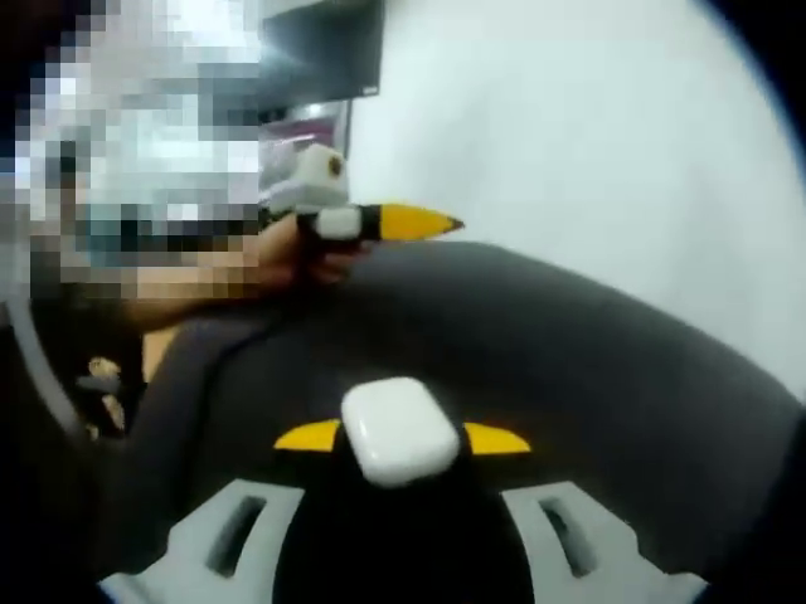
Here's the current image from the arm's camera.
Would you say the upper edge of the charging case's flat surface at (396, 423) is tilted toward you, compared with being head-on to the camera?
no
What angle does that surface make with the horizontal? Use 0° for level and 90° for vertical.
0 degrees
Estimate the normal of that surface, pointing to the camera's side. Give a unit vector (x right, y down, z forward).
[0.06, -0.93, -0.37]
